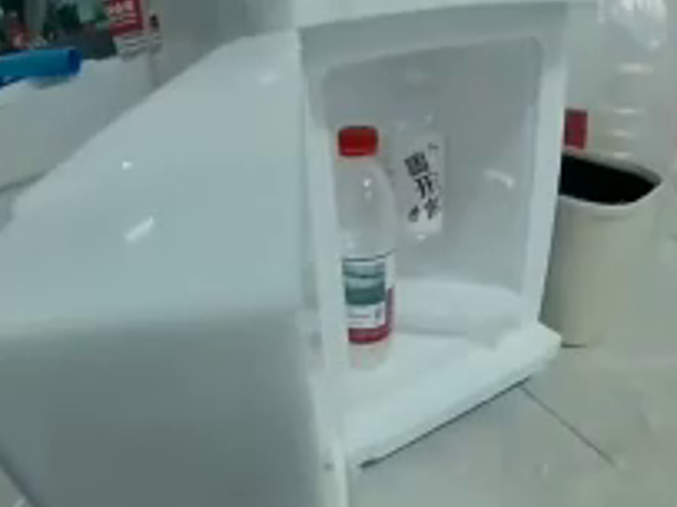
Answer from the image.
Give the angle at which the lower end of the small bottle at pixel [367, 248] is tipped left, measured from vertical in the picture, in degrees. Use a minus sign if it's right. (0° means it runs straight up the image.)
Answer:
-3
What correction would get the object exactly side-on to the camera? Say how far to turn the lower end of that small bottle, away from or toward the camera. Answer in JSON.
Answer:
{"turn": "toward", "degrees": 17}
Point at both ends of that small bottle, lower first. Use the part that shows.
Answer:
[372, 366] and [358, 126]
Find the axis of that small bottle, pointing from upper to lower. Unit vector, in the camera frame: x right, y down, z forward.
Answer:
x=0.08, y=0.95, z=0.29
